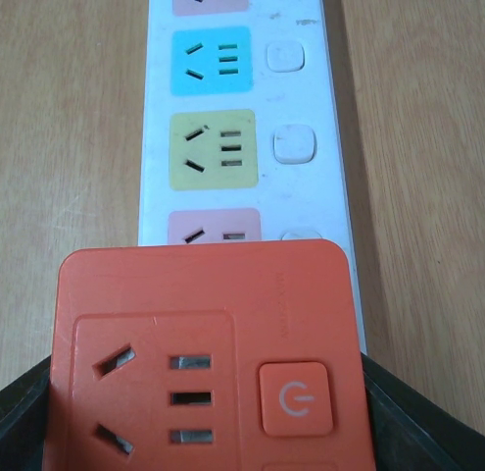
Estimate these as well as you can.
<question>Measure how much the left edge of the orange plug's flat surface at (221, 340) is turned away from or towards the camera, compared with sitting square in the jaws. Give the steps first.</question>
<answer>Normal (right, down, forward): (0.03, -0.30, -0.95)
Line between the fingertips: (1.00, 0.00, 0.09)
Result: 3 degrees away from the camera.</answer>
